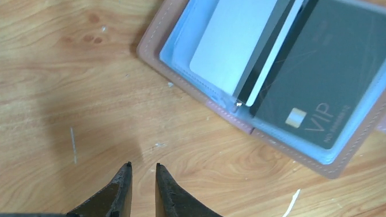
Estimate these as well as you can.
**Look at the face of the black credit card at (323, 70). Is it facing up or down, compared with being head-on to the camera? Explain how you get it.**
Normal (right, down, forward): x=-0.07, y=-0.14, z=-0.99
Result: Up.

